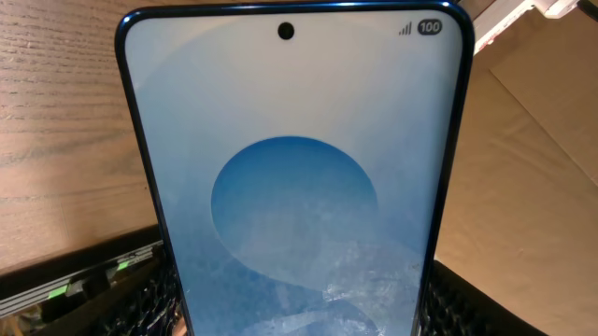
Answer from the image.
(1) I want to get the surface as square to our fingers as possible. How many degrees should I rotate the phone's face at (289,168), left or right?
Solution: turn it 3° right
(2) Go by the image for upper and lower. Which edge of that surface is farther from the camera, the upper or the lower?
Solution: the lower edge
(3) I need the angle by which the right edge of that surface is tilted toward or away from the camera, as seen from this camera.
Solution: 5° toward the camera
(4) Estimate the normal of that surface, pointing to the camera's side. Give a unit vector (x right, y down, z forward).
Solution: x=-0.06, y=0.37, z=-0.93
